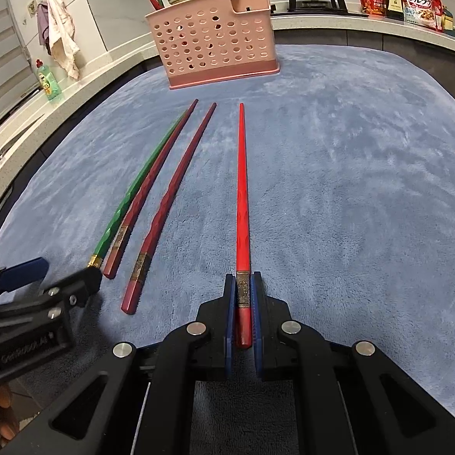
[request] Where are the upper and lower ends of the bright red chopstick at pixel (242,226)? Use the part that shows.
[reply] (241,103) and (244,348)
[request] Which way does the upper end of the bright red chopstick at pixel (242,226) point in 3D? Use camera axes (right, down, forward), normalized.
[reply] x=0.03, y=-0.80, z=0.60
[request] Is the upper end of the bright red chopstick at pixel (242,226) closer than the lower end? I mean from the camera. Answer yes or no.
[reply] No
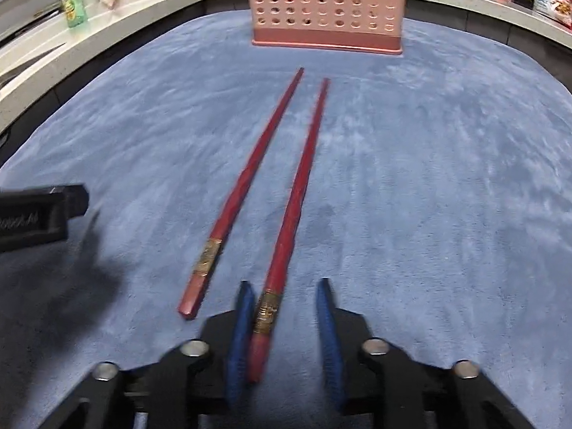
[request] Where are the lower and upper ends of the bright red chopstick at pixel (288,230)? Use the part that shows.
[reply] (249,381) and (326,78)
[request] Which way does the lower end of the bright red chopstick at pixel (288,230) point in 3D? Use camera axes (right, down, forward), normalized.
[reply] x=-0.21, y=0.77, z=-0.61
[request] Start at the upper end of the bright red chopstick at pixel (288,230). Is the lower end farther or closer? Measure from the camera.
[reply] Closer
